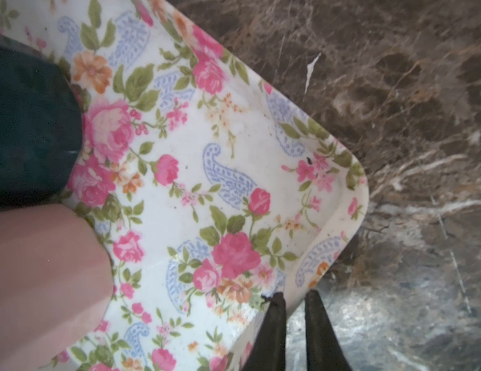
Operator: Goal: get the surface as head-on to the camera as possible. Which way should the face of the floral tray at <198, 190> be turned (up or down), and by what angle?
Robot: turn it 8 degrees up
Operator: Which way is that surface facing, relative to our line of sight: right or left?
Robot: left
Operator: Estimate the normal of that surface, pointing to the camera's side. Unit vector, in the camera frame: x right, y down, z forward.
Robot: (-0.39, 0.09, -0.92)
